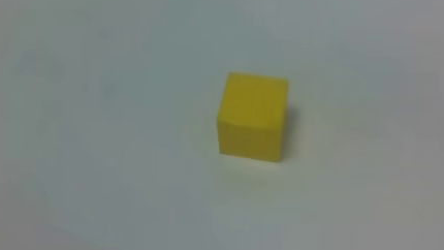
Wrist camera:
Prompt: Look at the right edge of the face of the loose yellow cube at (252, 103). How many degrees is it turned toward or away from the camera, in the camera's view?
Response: 0 deg.

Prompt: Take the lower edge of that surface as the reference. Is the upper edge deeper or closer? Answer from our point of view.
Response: Deeper.

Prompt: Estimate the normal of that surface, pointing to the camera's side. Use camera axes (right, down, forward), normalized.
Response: [-0.03, -0.53, -0.85]

